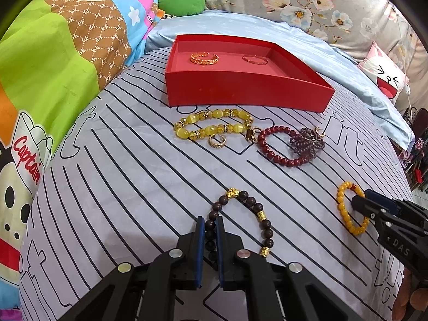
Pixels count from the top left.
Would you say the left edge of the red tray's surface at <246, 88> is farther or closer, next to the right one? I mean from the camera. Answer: Closer
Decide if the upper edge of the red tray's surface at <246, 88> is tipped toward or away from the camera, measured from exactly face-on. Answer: Toward the camera
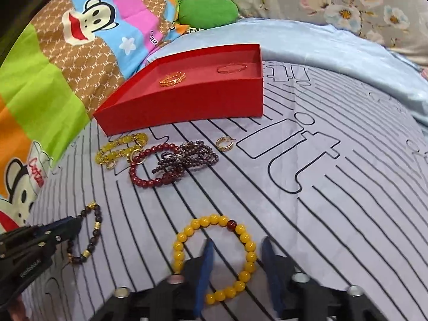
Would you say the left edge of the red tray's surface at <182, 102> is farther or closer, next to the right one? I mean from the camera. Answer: Farther
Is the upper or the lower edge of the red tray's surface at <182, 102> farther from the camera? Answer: The lower edge
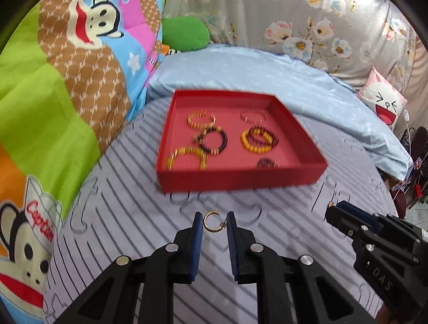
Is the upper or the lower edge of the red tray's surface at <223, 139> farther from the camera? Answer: The upper edge
